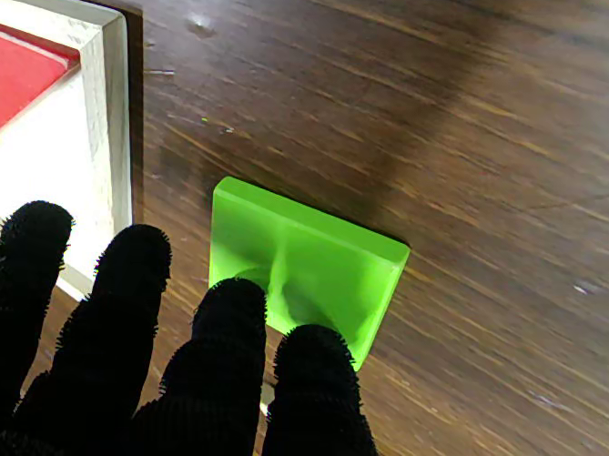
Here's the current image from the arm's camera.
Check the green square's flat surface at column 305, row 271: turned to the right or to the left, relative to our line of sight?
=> Left
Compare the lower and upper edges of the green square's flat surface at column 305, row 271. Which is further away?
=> Lower
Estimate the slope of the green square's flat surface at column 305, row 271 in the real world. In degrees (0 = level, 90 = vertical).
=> 1 deg
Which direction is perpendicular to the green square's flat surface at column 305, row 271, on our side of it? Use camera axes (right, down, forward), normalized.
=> (-0.40, 0.60, -0.69)
